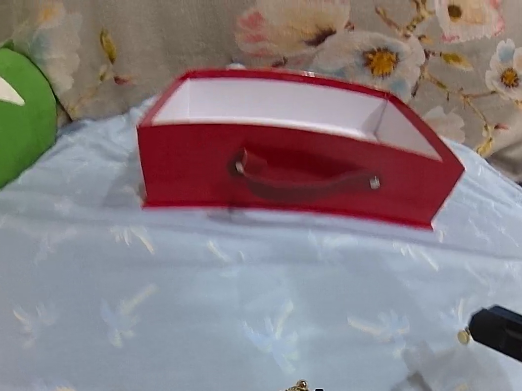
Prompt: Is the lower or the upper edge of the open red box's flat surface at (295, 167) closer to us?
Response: Upper.

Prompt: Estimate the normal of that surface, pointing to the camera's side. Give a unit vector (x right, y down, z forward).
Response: (0.01, 0.57, -0.82)

